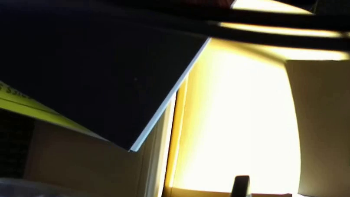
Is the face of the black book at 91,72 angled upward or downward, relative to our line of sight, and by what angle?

23 degrees up

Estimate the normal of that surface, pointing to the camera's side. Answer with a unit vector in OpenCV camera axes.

[-0.01, -0.32, -0.95]

